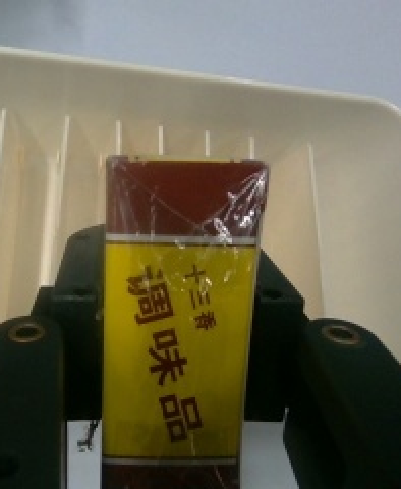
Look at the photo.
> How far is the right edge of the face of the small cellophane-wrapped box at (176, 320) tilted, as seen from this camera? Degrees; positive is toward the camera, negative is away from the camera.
-6
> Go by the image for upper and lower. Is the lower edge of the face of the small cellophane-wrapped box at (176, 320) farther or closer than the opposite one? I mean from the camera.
farther
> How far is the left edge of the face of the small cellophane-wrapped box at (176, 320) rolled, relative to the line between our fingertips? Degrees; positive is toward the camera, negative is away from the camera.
-2
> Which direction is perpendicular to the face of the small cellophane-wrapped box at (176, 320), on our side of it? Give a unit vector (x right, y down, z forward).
[0.16, 0.10, -0.98]
